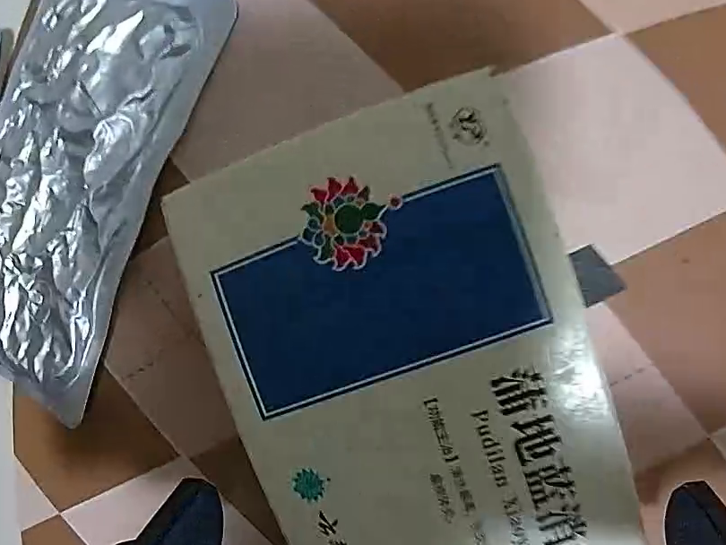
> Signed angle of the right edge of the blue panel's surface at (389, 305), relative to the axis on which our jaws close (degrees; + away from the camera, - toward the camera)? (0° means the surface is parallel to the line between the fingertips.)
1
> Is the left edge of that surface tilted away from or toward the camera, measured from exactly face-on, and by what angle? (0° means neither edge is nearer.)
away by 4°
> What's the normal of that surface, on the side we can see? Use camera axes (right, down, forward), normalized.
x=-0.12, y=-0.01, z=-0.99
